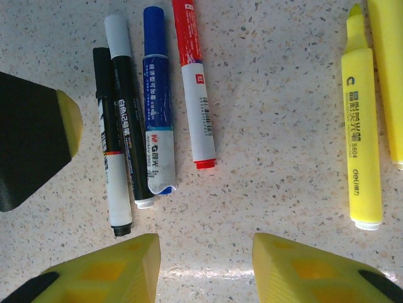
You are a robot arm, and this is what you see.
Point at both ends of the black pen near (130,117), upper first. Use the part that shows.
(115,14) and (144,208)
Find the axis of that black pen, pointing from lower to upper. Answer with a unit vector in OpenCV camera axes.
(-0.15, -0.99, 0.00)
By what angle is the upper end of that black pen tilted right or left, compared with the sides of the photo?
Left by 8 degrees
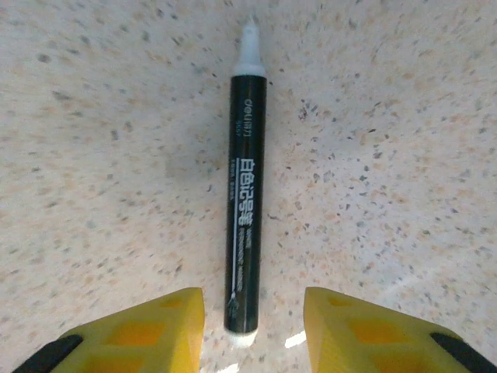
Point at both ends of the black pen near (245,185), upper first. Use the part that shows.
(250,22) and (240,346)
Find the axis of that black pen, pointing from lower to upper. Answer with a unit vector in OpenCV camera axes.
(0.03, -1.00, -0.08)
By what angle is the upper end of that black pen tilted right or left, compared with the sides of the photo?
Right by 2 degrees
